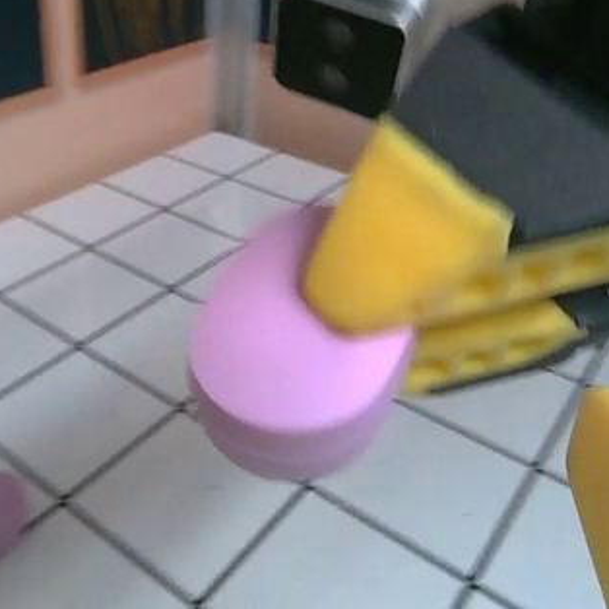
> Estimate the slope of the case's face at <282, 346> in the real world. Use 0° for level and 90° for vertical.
16°
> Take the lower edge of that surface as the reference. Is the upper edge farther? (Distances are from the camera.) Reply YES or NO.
YES
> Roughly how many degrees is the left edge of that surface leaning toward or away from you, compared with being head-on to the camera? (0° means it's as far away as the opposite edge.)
2° away
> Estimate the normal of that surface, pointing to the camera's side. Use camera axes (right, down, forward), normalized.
[-0.01, -0.65, -0.76]
